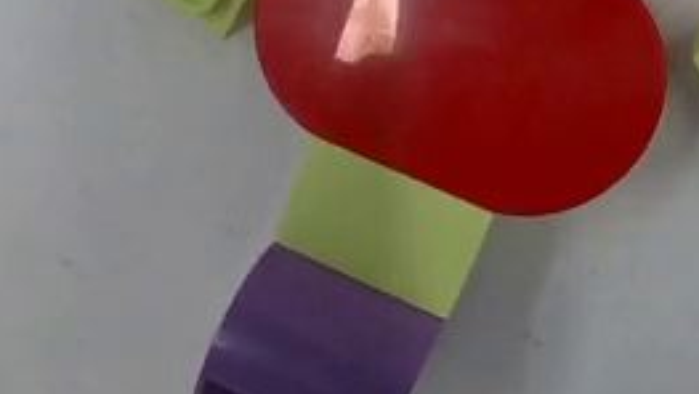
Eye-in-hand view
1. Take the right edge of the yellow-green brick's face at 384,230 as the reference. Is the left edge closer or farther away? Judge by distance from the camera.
farther away
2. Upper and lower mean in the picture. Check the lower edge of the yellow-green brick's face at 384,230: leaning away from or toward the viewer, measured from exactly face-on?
away from the viewer
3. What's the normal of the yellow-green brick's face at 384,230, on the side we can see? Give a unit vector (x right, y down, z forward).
(-0.25, 0.18, -0.95)
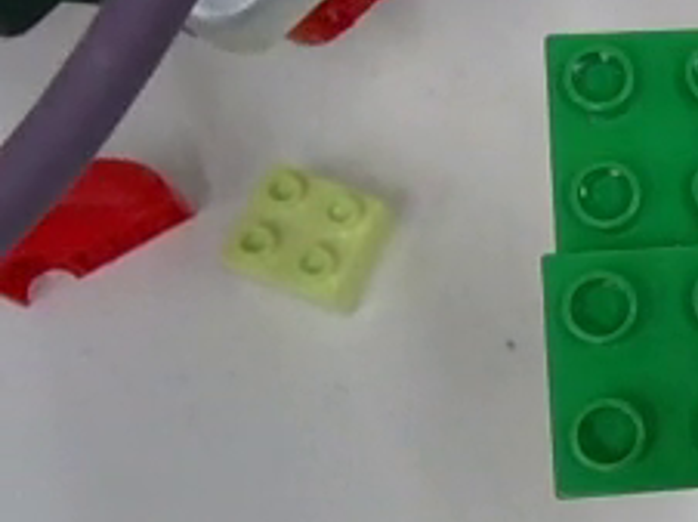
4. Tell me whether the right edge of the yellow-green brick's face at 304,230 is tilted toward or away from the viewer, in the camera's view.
toward the viewer
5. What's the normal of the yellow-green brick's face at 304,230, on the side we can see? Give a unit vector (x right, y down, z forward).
(-0.16, -0.27, -0.95)
